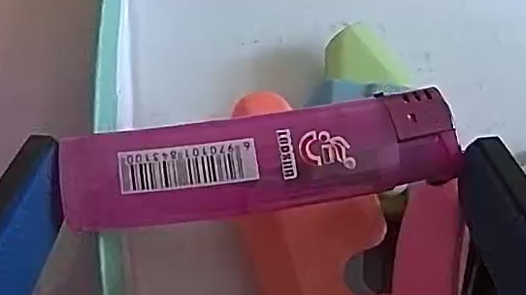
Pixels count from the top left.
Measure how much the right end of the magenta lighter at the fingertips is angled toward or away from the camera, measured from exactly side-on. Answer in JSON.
{"direction": "away", "degrees": 8}
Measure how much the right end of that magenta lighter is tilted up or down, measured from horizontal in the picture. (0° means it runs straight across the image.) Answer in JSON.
{"direction": "up", "degrees": 9}
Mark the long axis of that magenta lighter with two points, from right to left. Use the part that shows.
(456, 127) and (60, 190)
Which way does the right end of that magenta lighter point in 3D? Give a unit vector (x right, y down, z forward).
[0.98, -0.15, 0.13]
